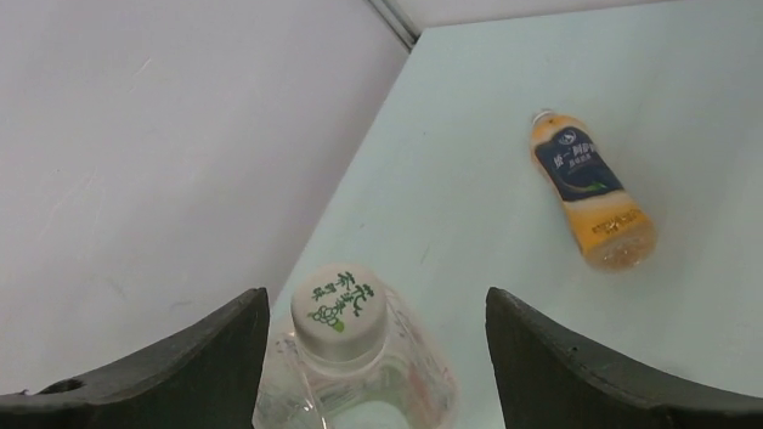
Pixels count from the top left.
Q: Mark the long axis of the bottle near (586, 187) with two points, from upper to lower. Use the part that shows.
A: (543, 110) and (630, 266)
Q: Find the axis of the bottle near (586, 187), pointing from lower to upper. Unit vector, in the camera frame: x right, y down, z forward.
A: x=-0.12, y=-0.73, z=0.68
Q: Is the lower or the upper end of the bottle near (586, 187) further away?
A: The upper end
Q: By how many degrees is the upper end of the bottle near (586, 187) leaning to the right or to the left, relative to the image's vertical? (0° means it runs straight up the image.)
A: To the left by 29°
